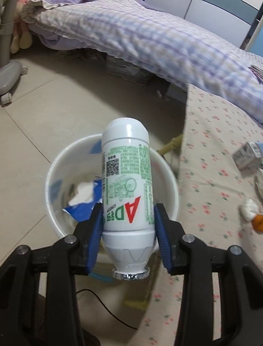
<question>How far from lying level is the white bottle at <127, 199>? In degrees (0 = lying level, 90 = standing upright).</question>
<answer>12°</answer>
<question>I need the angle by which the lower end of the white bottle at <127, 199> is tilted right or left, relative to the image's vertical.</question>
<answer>2° right</answer>
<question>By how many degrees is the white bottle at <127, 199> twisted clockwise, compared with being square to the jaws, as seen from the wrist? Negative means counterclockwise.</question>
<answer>-2</answer>
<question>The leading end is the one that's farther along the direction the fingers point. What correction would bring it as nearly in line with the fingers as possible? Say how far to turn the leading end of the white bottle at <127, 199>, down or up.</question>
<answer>turn it 57° down</answer>
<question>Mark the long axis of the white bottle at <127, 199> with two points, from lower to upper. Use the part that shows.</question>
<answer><130, 280> and <125, 117></answer>
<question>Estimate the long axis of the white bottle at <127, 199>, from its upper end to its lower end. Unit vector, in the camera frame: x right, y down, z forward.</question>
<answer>x=0.04, y=0.96, z=-0.26</answer>
